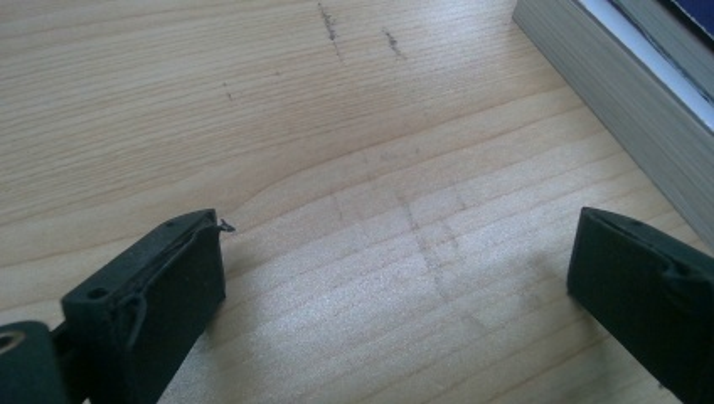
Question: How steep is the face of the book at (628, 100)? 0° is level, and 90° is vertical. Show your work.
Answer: Normal (right, down, forward): x=-0.93, y=0.31, z=-0.17
Up: x=-0.01, y=-0.44, z=-0.90
Result: 88°

